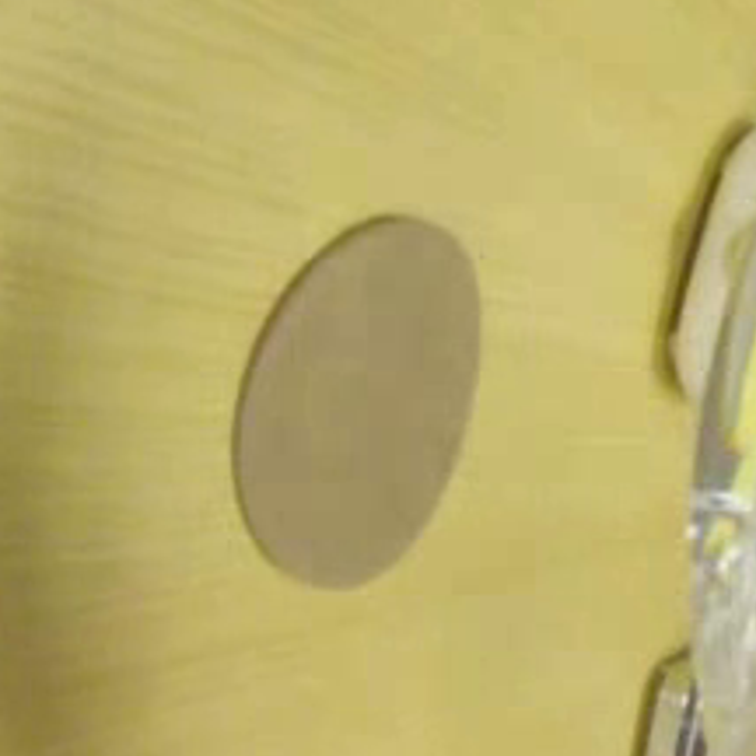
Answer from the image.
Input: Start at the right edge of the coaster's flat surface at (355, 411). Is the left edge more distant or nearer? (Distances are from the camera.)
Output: nearer
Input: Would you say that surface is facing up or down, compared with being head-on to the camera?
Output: down
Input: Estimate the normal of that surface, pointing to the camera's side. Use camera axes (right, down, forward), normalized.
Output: [0.78, 0.13, -0.61]
